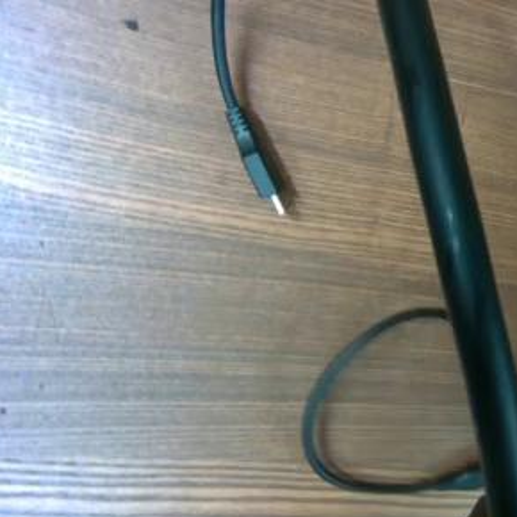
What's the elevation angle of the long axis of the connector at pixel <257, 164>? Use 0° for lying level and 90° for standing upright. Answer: 1°
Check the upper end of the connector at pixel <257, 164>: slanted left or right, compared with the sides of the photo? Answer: Left
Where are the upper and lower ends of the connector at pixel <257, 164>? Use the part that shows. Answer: <230, 109> and <282, 215>
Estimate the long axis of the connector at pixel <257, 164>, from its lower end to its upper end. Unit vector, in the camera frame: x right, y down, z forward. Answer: (-0.41, -0.91, -0.09)
